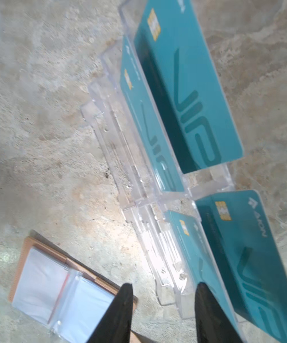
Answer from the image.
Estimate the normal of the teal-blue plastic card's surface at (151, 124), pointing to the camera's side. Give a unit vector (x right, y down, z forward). (-0.91, 0.38, -0.19)
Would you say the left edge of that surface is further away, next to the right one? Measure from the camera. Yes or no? Yes.
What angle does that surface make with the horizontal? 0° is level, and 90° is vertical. 62°.
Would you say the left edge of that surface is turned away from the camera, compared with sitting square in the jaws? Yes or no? Yes.
